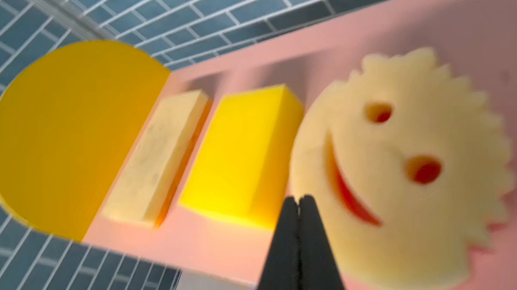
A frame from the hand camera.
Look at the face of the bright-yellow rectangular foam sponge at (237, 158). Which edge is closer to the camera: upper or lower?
the lower edge
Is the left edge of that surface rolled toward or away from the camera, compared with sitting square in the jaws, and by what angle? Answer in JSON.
{"direction": "away", "degrees": 32}
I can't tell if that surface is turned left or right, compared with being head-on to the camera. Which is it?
left
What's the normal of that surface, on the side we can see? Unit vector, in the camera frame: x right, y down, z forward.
(-0.60, -0.41, -0.68)
